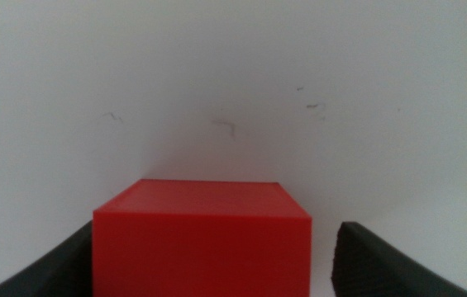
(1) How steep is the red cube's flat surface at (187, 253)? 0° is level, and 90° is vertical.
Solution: 1°
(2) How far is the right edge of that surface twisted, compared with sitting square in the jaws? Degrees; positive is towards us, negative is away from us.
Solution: -1
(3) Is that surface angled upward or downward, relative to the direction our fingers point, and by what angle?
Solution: up by 17°
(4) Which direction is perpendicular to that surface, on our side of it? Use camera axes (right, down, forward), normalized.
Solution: (0.09, 0.06, -0.99)
